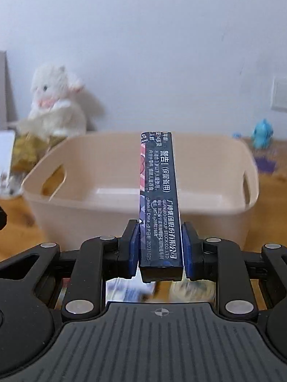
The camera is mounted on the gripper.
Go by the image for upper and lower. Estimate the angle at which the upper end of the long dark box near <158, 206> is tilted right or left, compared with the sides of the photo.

left by 2°

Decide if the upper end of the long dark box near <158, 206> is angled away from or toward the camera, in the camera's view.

away from the camera

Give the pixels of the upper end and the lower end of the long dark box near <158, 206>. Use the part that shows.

<156, 132> and <160, 281>

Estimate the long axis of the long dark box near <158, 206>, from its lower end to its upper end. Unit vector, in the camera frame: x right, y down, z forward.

(0.02, -0.73, 0.68)

